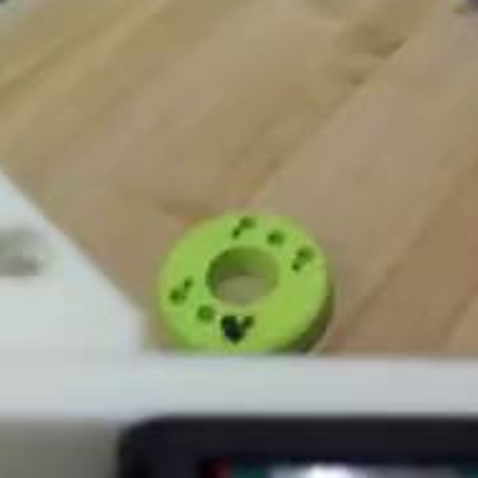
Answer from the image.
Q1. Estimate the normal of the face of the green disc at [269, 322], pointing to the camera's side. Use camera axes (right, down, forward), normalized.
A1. [-0.14, -0.64, -0.75]

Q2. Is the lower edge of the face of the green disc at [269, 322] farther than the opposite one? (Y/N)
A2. N

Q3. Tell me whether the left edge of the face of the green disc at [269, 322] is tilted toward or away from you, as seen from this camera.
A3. away

